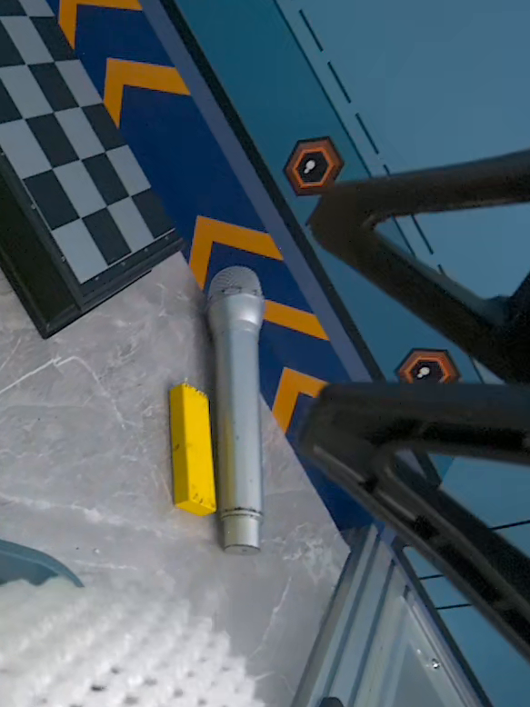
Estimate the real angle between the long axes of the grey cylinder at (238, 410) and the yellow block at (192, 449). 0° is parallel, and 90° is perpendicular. 5°
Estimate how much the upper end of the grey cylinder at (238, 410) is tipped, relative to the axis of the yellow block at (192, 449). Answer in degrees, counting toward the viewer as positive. -1
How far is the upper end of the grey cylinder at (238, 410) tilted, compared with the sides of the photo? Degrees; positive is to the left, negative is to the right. 1
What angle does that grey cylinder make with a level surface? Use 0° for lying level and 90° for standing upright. 3°
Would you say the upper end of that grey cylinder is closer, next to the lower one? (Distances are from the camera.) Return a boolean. false
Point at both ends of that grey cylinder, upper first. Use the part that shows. (234, 266) and (241, 553)
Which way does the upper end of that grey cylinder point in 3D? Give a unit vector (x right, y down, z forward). (-0.06, -0.85, 0.52)
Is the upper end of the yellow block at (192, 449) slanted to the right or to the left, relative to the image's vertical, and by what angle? 4° to the left
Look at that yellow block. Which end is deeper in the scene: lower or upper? the upper end
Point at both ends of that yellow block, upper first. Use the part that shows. (187, 383) and (197, 516)
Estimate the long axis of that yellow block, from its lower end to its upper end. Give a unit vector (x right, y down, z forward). (-0.13, -0.86, 0.50)
